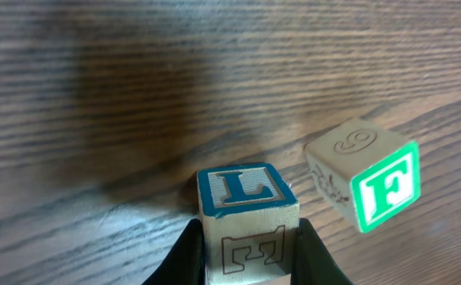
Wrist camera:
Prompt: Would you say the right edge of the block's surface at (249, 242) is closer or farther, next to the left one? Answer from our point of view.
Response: Farther.

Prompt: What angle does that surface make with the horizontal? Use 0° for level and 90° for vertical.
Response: 8°.

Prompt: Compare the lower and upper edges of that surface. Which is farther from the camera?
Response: The lower edge.

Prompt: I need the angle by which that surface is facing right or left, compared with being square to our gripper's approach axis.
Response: Right by 12°.

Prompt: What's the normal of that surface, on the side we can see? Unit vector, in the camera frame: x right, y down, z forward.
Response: x=0.16, y=0.31, z=-0.94

